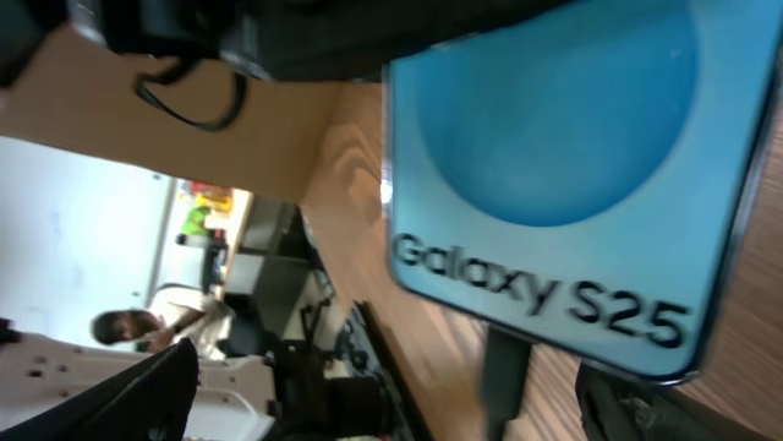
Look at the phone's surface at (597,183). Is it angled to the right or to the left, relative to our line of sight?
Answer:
To the left.
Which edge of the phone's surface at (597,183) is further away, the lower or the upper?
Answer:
The lower edge.
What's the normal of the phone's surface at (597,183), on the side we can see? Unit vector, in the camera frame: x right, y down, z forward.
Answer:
(-0.63, 0.23, -0.74)
